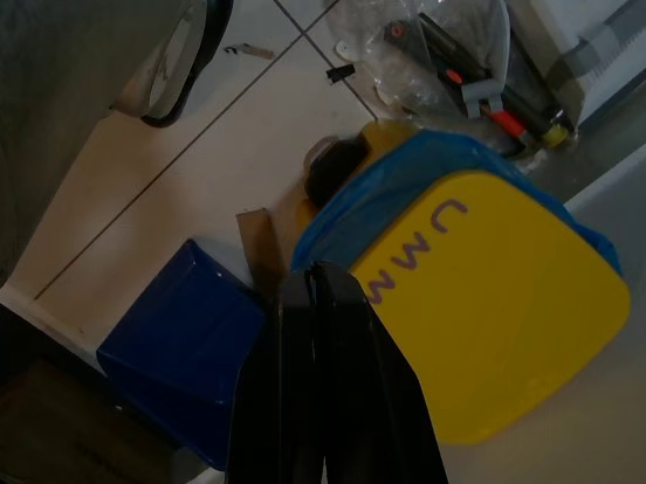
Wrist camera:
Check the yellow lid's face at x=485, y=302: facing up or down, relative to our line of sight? Down.
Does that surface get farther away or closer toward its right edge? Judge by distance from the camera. Farther away.
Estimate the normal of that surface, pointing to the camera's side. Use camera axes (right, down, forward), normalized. [0.10, 0.47, -0.88]
